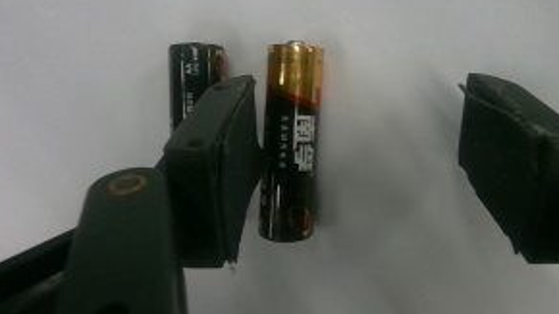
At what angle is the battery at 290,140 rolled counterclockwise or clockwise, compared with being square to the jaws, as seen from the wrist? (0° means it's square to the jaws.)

4° clockwise

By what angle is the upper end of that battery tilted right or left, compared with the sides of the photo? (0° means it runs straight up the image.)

4° right

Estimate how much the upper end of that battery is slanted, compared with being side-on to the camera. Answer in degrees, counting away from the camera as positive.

-6

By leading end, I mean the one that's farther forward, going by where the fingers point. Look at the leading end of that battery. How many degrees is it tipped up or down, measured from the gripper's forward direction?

74° up

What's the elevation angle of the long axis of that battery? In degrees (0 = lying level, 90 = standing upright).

0°

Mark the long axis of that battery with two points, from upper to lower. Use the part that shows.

297,41 and 283,241

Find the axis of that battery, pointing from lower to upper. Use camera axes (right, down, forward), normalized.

(0.06, -0.99, -0.15)

